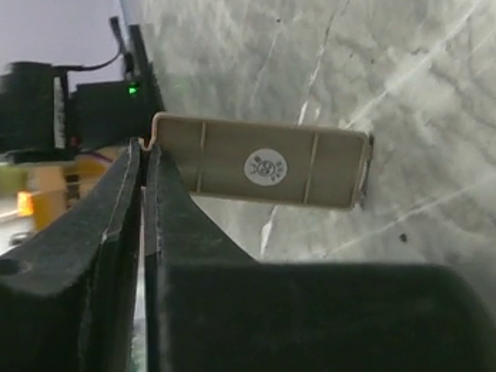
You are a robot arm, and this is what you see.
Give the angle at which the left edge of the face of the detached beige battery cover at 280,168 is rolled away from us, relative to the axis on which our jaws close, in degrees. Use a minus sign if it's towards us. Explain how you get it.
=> Normal (right, down, forward): (-0.01, 0.46, -0.89)
Line between the fingertips: (0.99, -0.01, 0.13)
Result: 7
